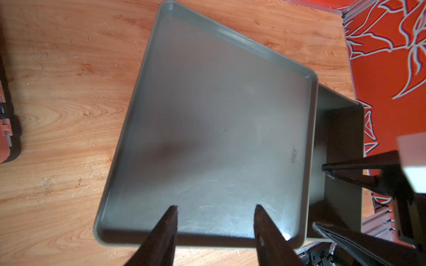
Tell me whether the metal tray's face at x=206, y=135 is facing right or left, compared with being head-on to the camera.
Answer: Right.
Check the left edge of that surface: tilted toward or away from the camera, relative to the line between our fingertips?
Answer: Toward the camera.
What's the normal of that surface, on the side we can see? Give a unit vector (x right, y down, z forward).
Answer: x=0.28, y=-0.06, z=-0.96
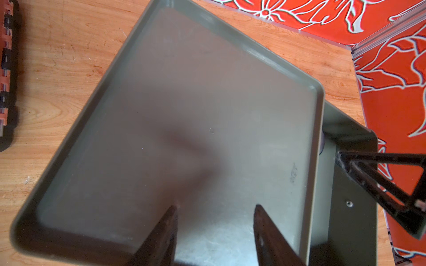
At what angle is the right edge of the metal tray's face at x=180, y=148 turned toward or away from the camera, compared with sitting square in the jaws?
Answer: 18 degrees away from the camera.
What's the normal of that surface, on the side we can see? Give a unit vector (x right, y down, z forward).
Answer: x=0.29, y=-0.18, z=-0.94
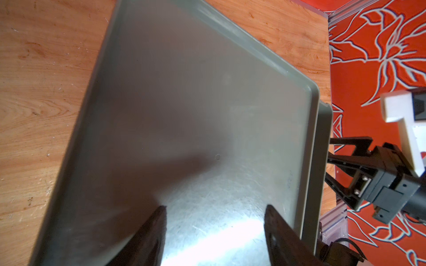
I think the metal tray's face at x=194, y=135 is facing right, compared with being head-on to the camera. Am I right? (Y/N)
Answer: Y
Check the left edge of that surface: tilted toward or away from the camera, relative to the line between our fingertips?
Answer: Toward the camera.
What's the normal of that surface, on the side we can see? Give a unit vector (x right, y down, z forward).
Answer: x=0.43, y=0.01, z=-0.90
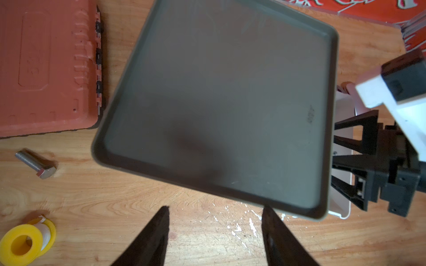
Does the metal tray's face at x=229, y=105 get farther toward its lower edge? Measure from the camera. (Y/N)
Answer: N
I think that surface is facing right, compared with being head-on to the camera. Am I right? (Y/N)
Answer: Y
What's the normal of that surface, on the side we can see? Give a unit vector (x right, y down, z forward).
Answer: x=0.17, y=-0.17, z=-0.97
